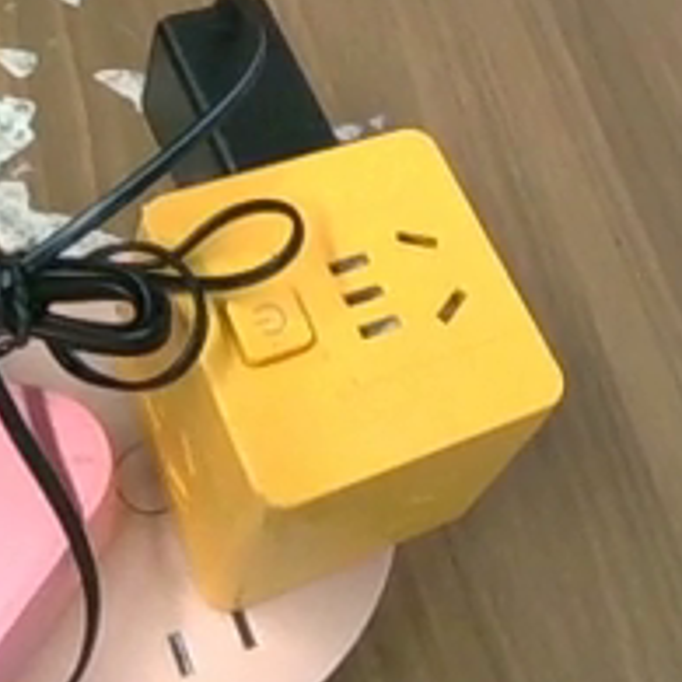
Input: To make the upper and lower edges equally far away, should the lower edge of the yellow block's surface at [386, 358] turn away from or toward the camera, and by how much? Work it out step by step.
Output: Normal (right, down, forward): (0.23, -0.42, -0.88)
Result: Turn it away from the camera by 25°.
